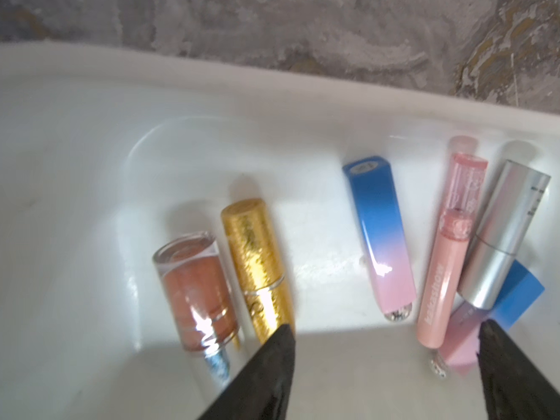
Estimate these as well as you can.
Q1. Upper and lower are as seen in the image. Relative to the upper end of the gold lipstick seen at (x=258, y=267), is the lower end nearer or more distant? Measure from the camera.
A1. more distant

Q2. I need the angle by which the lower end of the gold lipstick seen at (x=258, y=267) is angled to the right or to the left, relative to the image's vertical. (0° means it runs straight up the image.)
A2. right by 15°

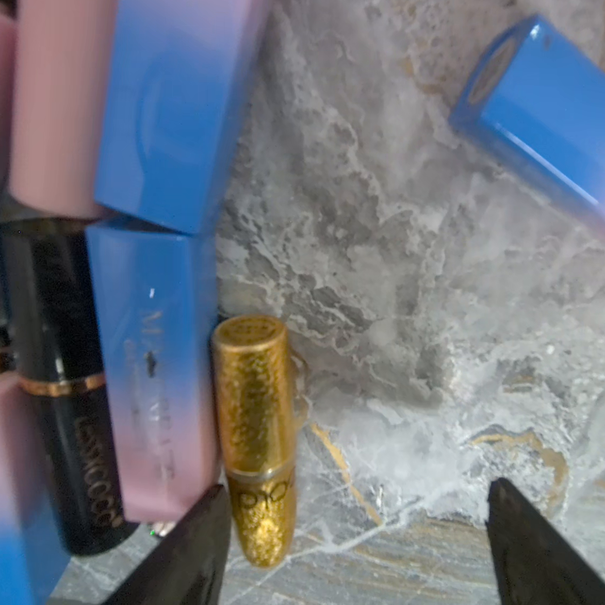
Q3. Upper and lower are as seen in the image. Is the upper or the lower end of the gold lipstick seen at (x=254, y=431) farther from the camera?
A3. lower

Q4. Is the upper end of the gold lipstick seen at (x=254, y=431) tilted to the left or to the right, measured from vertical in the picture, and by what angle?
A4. left by 9°

